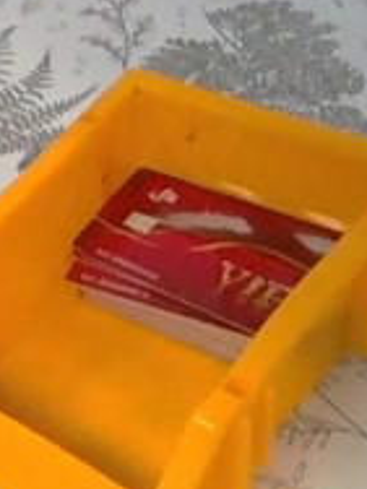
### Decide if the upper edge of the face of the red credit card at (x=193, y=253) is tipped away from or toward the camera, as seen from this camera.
Away from the camera.

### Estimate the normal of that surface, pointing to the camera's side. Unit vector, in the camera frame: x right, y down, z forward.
(-0.06, -0.62, -0.78)

